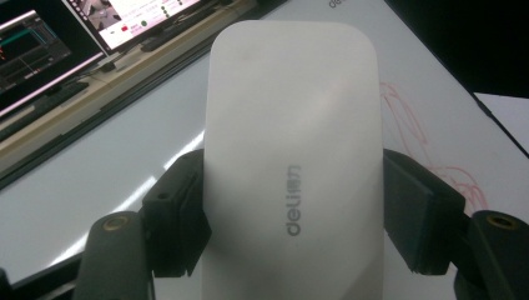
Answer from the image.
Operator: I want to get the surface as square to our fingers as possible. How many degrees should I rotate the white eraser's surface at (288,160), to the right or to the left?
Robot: turn it right by 2 deg
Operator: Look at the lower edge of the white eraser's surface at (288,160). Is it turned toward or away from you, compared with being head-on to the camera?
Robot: toward
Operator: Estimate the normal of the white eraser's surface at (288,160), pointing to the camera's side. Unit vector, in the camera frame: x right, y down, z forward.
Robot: (-0.02, -0.21, -0.98)
